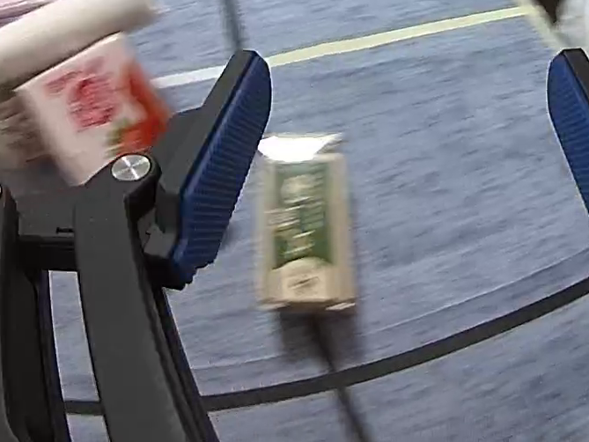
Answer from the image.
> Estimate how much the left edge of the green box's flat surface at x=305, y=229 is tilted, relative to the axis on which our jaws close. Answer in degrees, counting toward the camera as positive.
6
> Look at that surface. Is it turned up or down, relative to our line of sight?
up
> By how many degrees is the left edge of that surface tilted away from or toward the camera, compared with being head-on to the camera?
away from the camera by 3°
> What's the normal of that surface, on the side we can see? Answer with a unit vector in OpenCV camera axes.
(-0.06, -0.35, -0.93)
